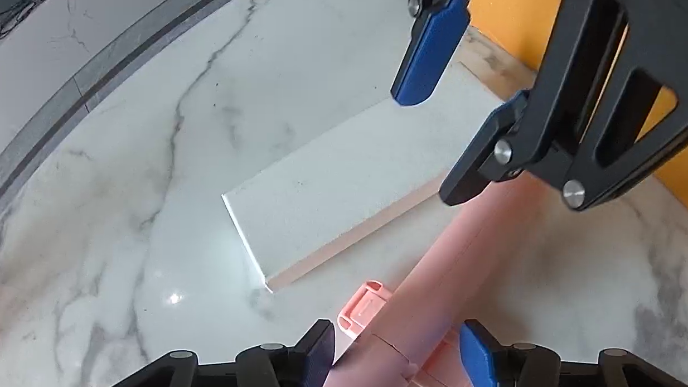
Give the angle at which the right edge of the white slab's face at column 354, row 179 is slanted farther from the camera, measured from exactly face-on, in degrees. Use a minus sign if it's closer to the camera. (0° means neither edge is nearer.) -11
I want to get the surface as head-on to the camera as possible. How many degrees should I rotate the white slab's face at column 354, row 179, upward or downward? turn it 31 deg down
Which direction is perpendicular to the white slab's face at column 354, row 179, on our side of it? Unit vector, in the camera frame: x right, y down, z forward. x=-0.19, y=-0.48, z=-0.86
